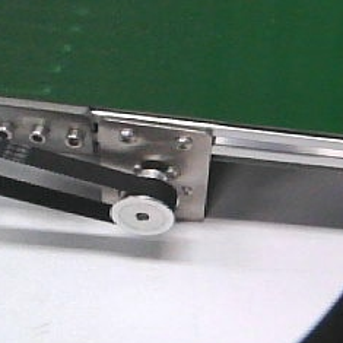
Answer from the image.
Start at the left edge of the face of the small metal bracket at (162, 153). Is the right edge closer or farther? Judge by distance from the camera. Closer
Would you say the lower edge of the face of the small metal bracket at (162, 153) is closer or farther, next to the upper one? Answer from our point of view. Farther
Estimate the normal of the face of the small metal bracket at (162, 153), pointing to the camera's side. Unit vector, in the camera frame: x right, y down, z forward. x=-0.15, y=0.74, z=-0.66
